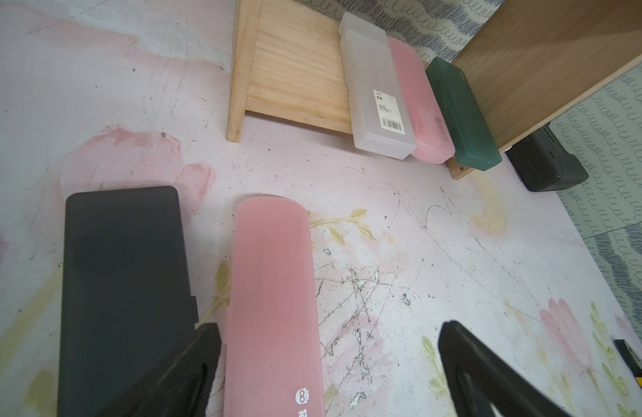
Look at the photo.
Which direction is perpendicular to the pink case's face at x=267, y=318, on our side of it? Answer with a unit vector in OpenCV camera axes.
(0.38, -0.43, -0.82)
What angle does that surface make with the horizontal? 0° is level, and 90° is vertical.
0°
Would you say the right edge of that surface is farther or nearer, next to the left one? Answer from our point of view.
farther
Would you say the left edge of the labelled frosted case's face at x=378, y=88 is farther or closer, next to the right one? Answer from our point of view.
closer
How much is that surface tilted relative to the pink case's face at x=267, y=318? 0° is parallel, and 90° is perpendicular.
1°
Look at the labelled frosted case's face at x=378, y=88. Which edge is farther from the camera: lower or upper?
the upper edge
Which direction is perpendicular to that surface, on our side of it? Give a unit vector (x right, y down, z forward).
(0.37, -0.42, -0.83)
